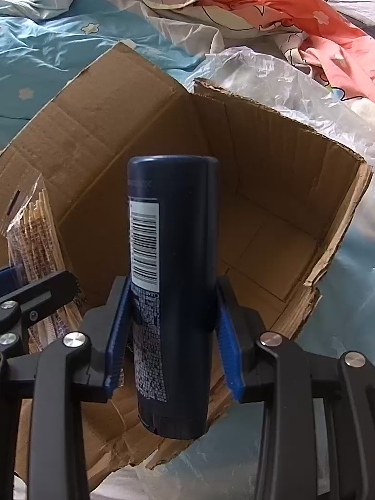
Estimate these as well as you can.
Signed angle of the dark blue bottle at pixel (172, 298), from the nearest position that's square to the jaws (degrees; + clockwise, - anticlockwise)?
0
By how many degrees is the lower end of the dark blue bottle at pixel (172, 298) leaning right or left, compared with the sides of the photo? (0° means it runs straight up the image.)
0°
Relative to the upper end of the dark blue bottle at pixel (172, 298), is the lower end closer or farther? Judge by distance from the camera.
farther
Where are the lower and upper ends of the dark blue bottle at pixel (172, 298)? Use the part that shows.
(170, 439) and (173, 155)
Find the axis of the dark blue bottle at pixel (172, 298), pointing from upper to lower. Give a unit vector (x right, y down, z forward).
x=-0.01, y=0.98, z=0.17
